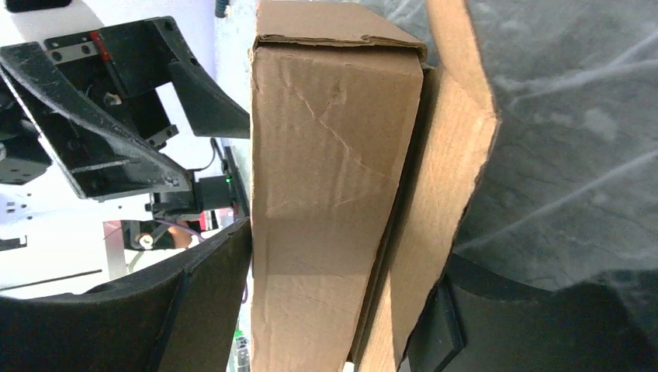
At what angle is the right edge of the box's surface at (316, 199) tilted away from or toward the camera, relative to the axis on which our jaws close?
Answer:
2 degrees toward
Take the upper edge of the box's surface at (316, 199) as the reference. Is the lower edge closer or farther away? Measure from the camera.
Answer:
Farther away
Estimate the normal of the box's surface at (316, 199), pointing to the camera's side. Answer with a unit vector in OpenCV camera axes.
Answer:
x=-0.05, y=0.49, z=-0.87
